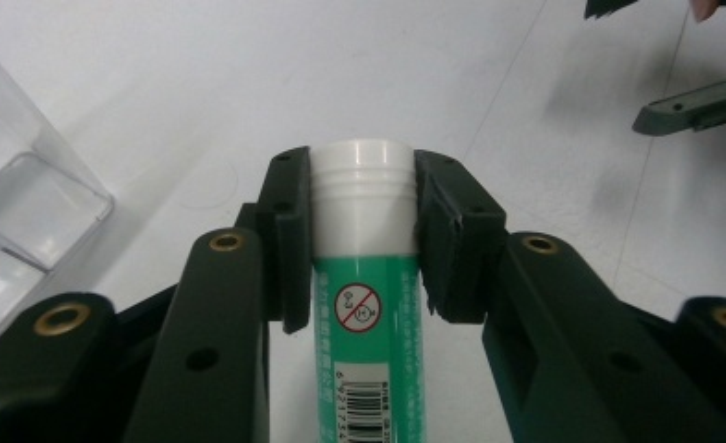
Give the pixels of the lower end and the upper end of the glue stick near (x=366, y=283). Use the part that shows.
(x=371, y=442) and (x=361, y=140)

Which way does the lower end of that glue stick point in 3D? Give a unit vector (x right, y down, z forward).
[0.03, 0.98, -0.20]

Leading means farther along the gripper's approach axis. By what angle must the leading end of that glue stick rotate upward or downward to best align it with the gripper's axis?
turn it downward by 61°

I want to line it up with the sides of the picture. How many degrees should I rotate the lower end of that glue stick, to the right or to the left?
turn it to the left by 2°

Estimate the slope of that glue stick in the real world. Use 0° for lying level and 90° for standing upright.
14°

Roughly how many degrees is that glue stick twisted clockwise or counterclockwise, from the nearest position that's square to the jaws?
counterclockwise by 1°

